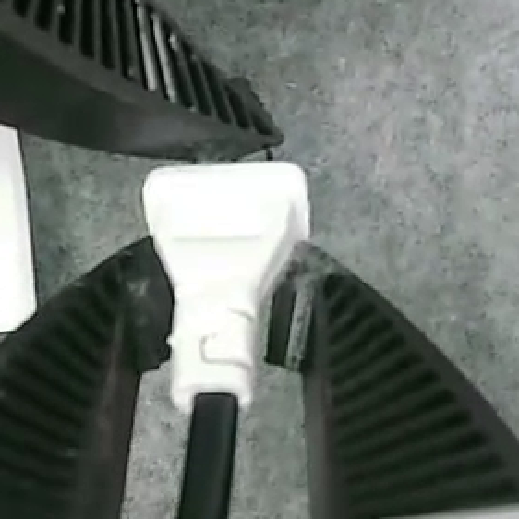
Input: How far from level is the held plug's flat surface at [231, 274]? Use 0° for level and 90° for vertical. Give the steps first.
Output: Normal (right, down, forward): [-0.01, -0.22, -0.98]
Up: [0.26, 0.12, -0.96]
Result: 25 deg.
